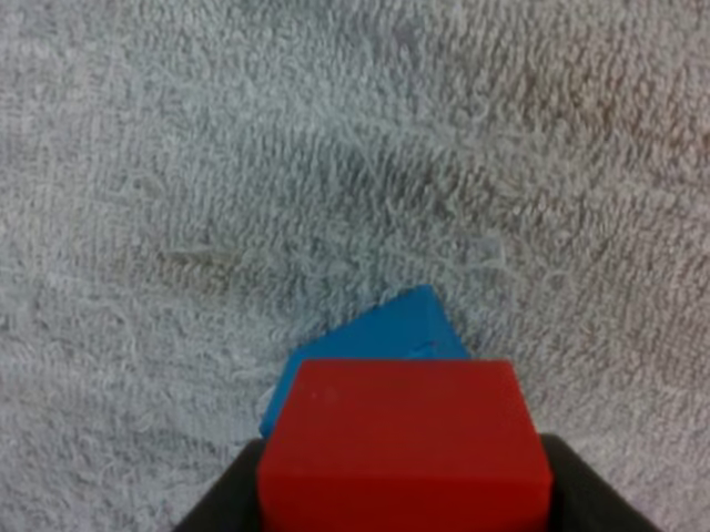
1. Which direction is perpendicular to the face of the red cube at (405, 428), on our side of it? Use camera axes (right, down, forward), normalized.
[-0.03, -0.92, -0.39]
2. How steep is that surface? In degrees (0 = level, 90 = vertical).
86°.
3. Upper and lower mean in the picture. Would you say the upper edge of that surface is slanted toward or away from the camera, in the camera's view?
Away.
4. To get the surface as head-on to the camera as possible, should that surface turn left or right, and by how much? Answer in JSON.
{"turn": "none", "degrees": 0}
